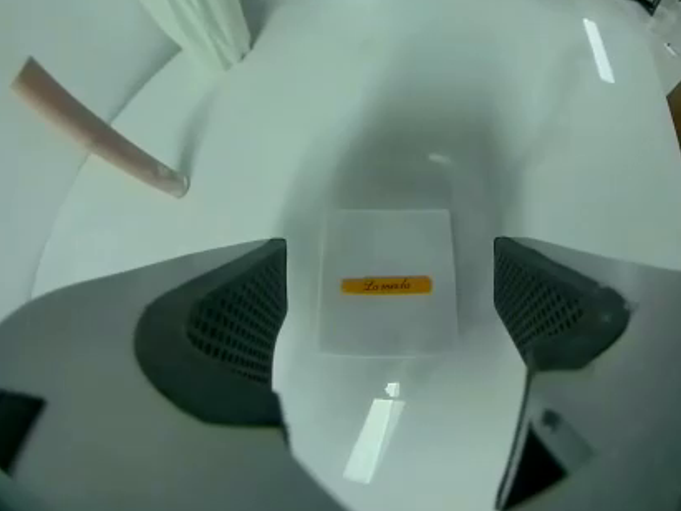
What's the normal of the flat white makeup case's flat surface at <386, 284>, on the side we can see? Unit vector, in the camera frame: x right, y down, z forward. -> [-0.19, -0.05, -0.98]
